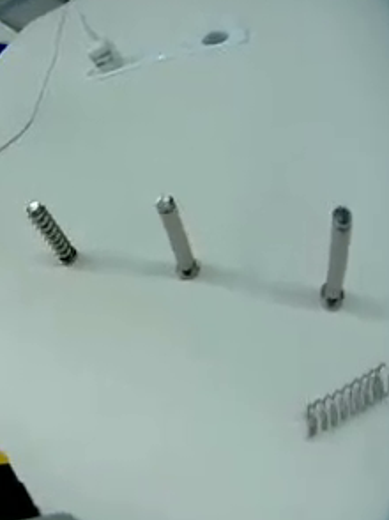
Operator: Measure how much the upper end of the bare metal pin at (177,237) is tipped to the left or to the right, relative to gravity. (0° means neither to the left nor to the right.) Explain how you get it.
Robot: Ends: upper (162,196); lower (190,278)
Axis, lower to upper (right, down, forward): x=-0.21, y=-0.63, z=-0.75
Up: x=-0.20, y=-0.62, z=-0.76
Result: 0°.
